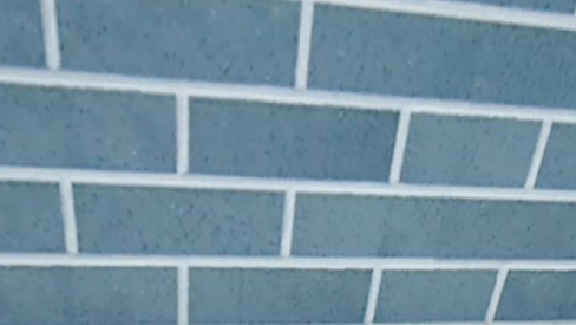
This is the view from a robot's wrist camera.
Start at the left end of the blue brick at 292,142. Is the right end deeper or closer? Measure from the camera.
Deeper.
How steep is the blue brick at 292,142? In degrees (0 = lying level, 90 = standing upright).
1°.
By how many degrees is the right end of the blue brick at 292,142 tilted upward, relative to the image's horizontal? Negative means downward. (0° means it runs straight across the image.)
-5
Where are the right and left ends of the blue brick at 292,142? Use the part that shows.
394,150 and 188,134
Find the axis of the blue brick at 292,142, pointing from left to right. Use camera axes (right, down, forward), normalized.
(0.97, 0.04, 0.25)
